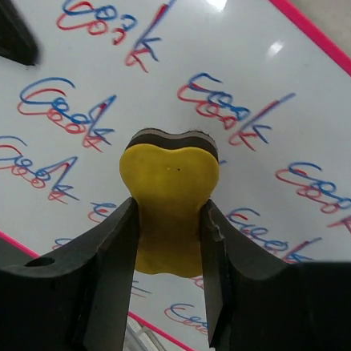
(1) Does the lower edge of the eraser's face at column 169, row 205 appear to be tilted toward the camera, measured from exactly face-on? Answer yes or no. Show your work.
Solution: Normal (right, down, forward): x=-0.10, y=0.47, z=-0.88
Result: no
